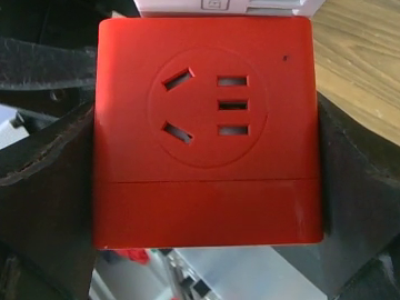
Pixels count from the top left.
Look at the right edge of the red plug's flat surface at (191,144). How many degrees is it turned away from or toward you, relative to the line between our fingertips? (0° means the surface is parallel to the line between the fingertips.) 2° away
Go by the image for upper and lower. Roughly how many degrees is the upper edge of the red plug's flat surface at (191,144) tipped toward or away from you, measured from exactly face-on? 1° away
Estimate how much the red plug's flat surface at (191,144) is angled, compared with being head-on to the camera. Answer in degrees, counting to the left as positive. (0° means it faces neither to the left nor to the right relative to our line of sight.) 3
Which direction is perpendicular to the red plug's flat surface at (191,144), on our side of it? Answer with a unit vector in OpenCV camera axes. x=-0.03, y=-0.01, z=-1.00
